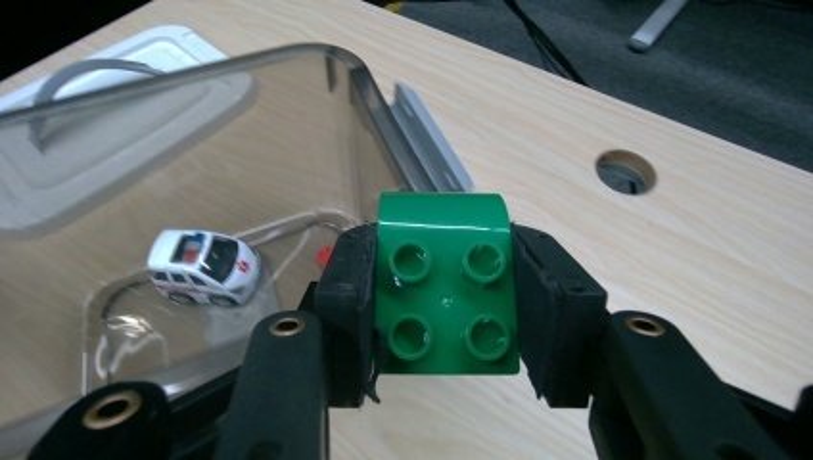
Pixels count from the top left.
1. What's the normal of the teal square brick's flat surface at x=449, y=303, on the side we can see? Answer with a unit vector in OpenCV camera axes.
[-0.04, -0.13, -0.99]
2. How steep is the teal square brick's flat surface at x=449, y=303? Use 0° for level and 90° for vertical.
25°
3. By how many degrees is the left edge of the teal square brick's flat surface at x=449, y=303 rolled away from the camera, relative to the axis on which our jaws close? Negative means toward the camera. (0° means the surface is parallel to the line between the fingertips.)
3
